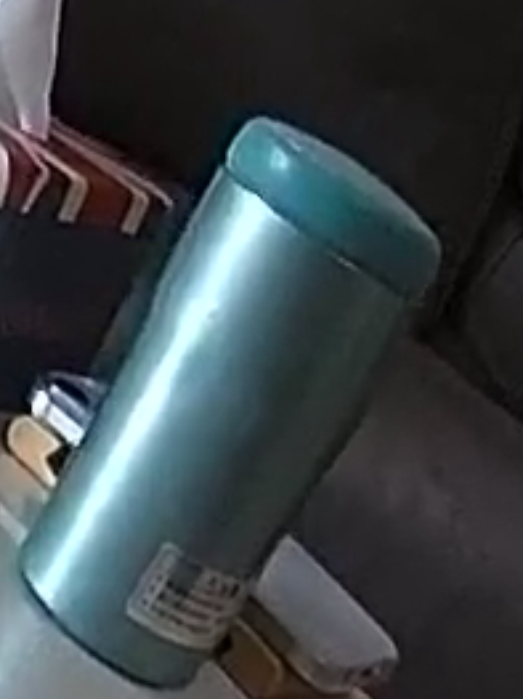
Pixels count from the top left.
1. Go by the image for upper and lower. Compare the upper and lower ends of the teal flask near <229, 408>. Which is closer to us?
the upper end
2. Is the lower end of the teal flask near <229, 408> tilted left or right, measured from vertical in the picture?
left
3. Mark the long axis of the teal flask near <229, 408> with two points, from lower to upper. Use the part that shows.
<87, 650> and <356, 162>
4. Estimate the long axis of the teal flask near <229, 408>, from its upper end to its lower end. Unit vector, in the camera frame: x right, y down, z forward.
[-0.52, 0.83, 0.19]
